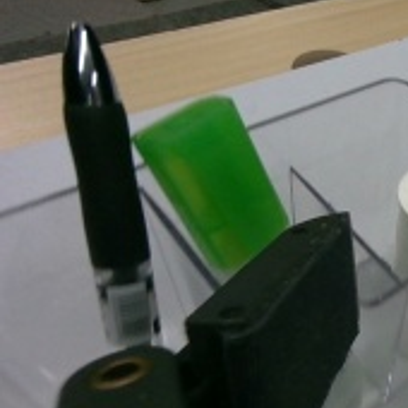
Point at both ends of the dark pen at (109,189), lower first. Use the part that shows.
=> (138,345) and (78,22)
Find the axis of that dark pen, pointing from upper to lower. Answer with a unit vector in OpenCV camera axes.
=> x=0.11, y=0.96, z=0.24
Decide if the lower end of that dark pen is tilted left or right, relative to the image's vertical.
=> right
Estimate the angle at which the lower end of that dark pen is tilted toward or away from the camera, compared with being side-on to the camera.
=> 12 deg away
